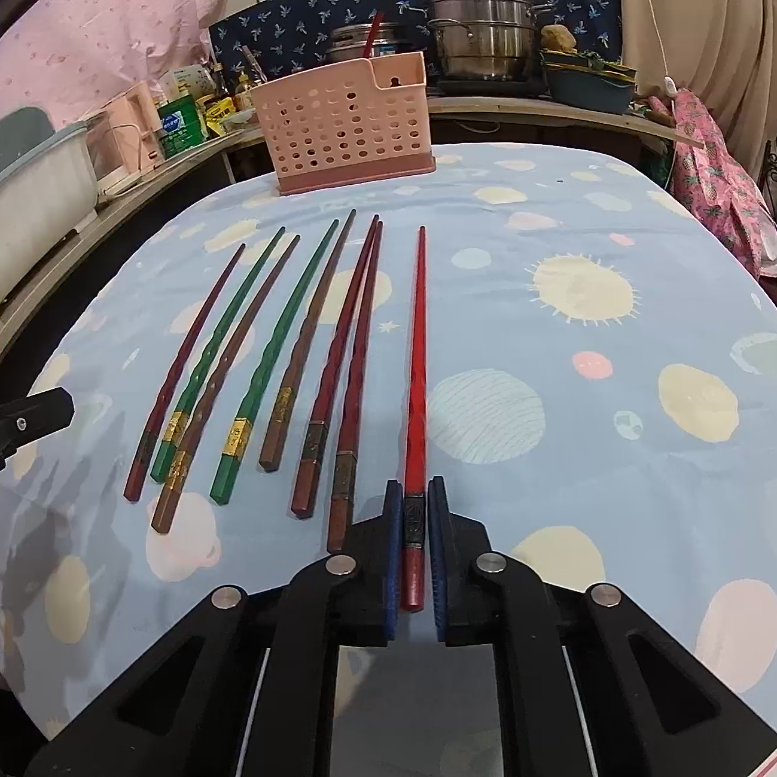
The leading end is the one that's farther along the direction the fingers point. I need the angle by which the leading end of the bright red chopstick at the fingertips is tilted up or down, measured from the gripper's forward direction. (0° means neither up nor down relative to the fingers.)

34° up

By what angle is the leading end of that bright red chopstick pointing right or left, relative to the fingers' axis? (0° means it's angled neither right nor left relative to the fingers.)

1° right

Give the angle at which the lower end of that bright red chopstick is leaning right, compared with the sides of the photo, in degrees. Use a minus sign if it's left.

-2

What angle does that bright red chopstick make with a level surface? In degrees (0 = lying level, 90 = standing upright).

4°

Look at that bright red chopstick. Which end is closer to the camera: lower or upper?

the lower end

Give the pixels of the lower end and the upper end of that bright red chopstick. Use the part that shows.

411,612 and 422,226

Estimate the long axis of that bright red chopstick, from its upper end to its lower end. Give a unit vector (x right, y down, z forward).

(-0.07, 0.73, -0.68)

